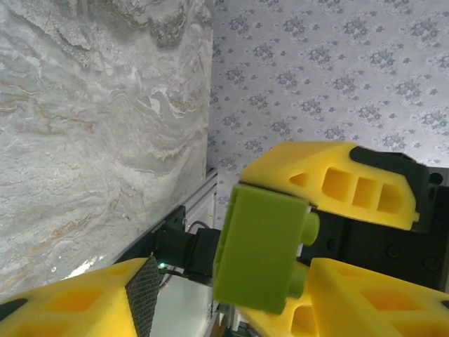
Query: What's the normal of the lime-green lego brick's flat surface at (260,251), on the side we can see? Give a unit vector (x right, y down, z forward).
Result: x=-0.03, y=-0.04, z=-1.00
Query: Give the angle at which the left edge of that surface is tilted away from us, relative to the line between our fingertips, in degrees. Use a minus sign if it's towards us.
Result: 0
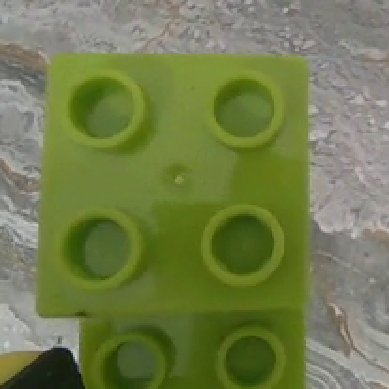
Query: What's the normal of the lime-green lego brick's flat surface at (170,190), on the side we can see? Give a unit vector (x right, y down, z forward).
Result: x=-0.10, y=-0.04, z=-0.99
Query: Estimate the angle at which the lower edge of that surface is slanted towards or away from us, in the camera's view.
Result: Towards by 2°.
